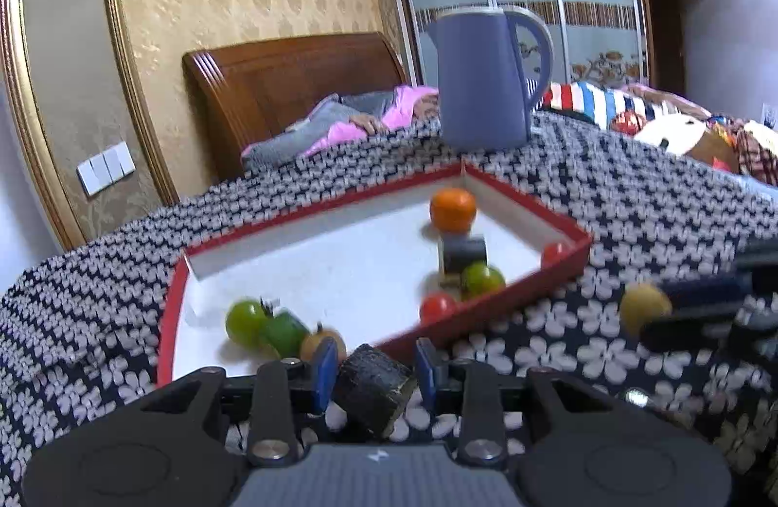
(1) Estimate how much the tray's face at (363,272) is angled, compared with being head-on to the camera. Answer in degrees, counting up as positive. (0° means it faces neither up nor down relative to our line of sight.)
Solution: 53
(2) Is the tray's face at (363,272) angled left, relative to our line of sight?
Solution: yes
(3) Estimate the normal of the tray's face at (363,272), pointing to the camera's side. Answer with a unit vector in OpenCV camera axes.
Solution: (-0.12, -0.81, -0.57)
